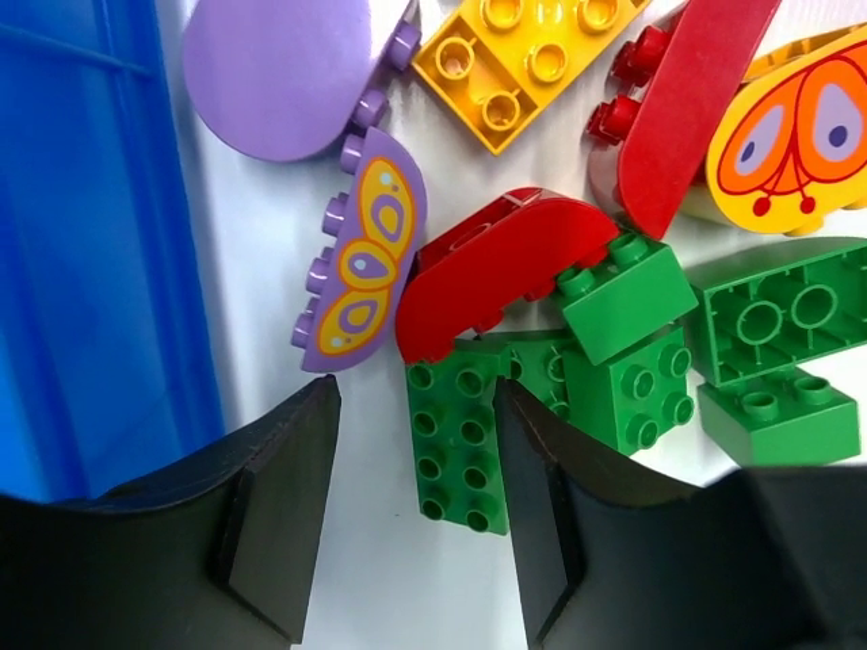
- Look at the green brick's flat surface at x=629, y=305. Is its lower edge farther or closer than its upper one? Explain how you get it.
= Normal (right, down, forward): (0.05, 0.33, -0.94)
Result: Farther
